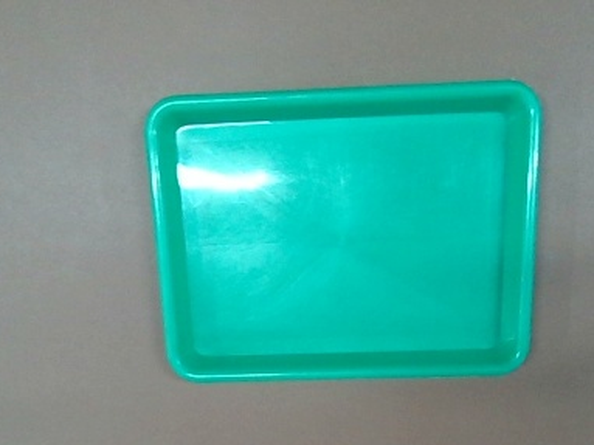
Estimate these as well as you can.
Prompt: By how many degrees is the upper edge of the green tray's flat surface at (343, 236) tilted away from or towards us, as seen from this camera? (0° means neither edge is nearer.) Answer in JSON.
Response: {"direction": "towards", "degrees": 2}

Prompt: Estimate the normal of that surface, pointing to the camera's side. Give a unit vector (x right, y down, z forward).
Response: (-0.07, 0.02, -1.00)

